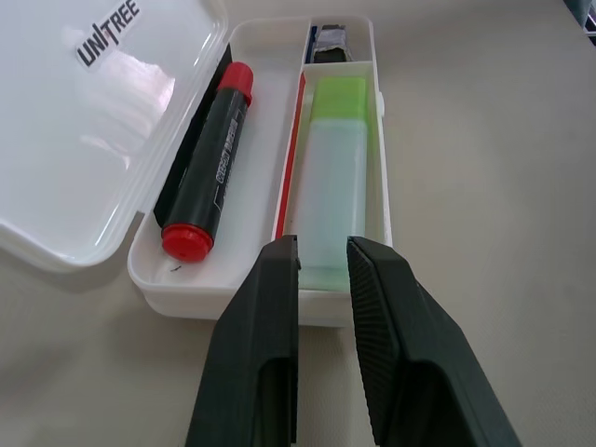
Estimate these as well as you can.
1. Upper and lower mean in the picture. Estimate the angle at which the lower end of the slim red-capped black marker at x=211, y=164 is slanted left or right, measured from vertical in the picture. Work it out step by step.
Ends: lower x=179, y=260; upper x=244, y=64
Result: Left by 18°.
